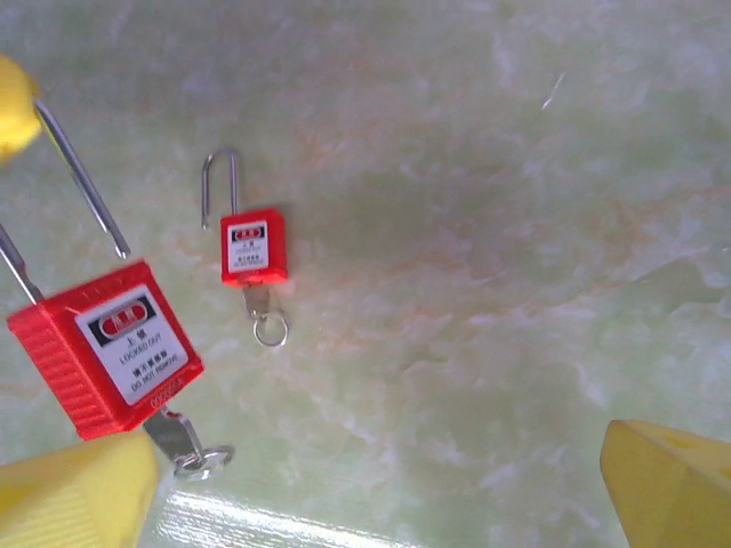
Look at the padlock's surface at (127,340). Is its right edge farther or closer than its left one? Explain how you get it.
Normal (right, down, forward): (0.85, -0.30, -0.43)
Result: Farther.
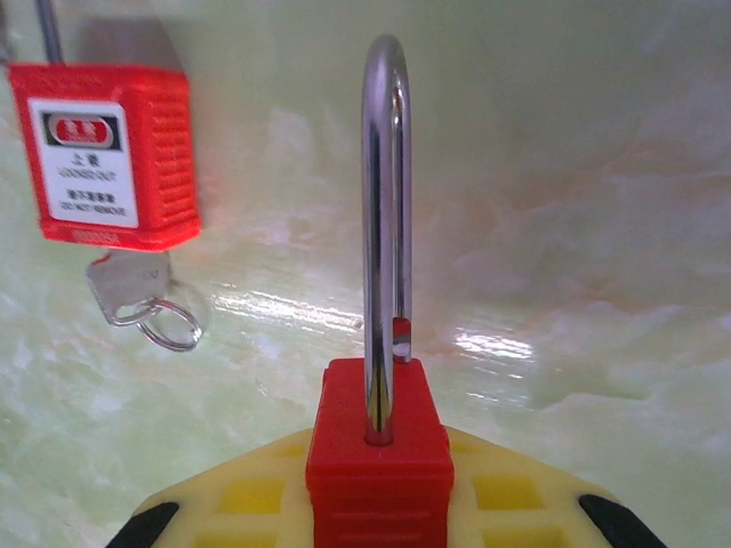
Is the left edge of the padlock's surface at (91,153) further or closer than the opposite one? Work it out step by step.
Normal (right, down, forward): (-0.24, 0.32, -0.92)
Result: Further.
